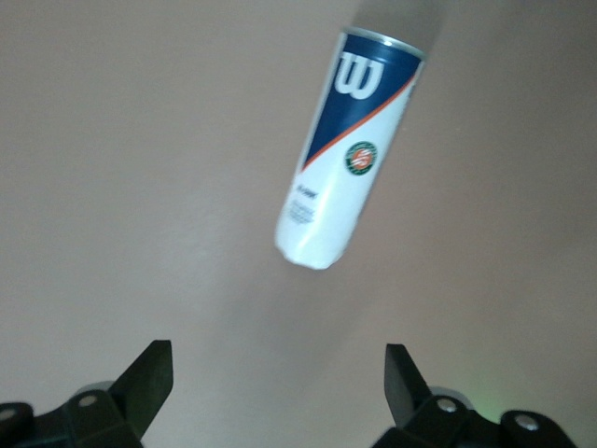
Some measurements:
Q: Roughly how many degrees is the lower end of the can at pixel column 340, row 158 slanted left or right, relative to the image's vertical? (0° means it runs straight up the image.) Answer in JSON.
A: {"direction": "left", "degrees": 21}
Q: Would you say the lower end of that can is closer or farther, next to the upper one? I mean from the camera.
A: farther
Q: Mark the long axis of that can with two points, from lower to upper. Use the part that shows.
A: column 300, row 265 and column 386, row 35
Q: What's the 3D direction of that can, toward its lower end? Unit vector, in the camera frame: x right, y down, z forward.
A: (-0.31, 0.87, 0.39)
